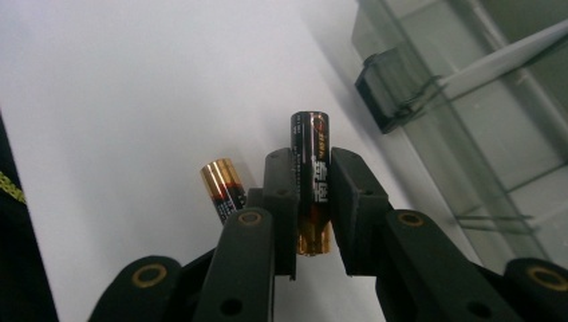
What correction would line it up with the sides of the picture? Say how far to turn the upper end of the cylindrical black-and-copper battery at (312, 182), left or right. Turn it 2° right
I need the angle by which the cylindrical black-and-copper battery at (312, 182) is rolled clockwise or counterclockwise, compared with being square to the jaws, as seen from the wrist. 2° counterclockwise
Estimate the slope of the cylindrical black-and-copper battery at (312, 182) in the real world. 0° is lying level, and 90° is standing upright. 3°
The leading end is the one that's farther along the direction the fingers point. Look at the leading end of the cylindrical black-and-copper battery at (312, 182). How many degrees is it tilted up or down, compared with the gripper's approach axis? 65° up
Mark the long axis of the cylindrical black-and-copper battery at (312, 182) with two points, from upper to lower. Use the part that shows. (310, 111) and (315, 255)
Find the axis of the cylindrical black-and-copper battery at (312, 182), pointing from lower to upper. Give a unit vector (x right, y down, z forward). x=-0.02, y=-0.99, z=0.12
